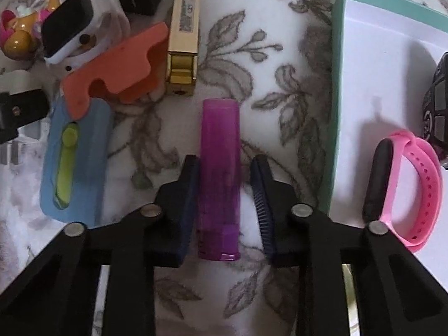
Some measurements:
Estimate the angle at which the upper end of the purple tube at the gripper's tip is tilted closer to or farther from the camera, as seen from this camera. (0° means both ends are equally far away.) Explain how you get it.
Ends: upper column 219, row 98; lower column 220, row 261
Axis, lower to upper (right, down, forward): (-0.01, -0.99, 0.11)
Result: Farther by 4 degrees

